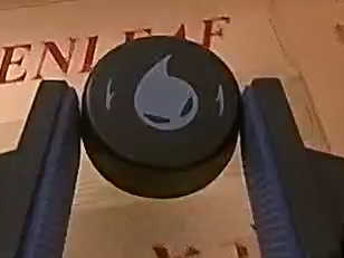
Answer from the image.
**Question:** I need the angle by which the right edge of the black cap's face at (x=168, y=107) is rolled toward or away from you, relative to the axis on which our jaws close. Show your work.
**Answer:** Normal (right, down, forward): [0.03, -0.48, -0.87]
Line between the fingertips: [1.00, 0.00, 0.03]
Result: 0°

